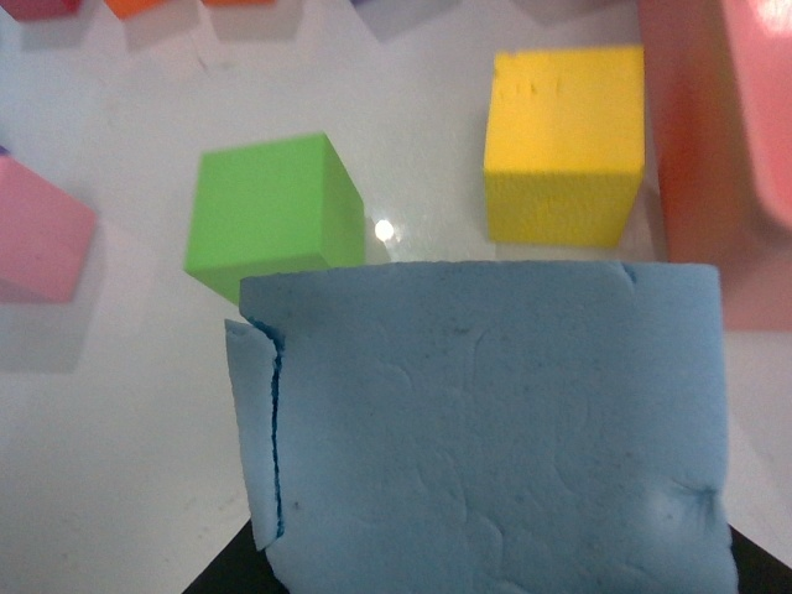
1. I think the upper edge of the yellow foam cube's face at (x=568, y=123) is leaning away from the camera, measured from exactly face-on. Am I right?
Yes
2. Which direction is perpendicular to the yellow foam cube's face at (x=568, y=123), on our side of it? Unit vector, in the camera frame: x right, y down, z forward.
(-0.23, -0.35, -0.91)
